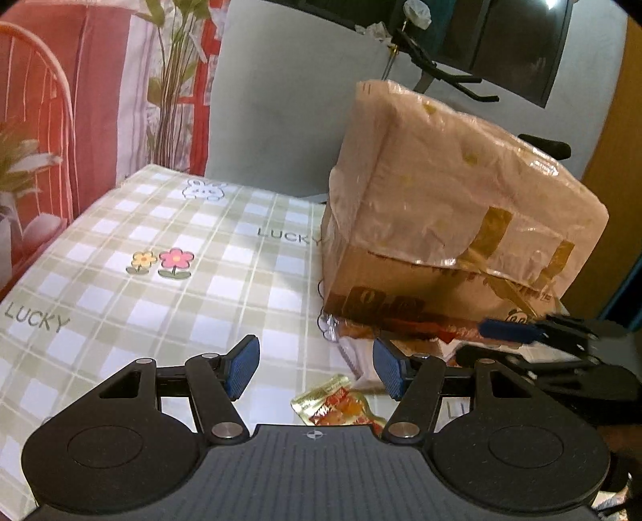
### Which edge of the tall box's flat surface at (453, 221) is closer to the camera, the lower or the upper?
the upper edge

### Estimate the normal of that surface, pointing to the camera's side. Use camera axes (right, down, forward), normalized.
[-0.03, 0.59, -0.81]

